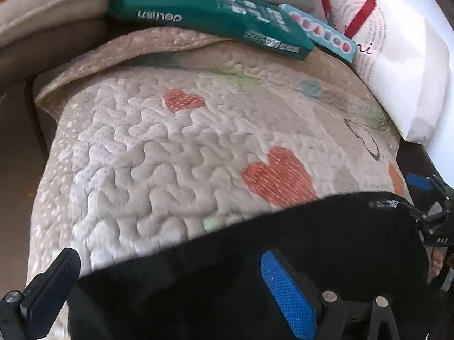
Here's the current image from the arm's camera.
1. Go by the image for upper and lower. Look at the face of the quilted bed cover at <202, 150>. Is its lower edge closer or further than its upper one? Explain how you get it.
Normal (right, down, forward): [0.37, -0.57, -0.73]
Result: closer
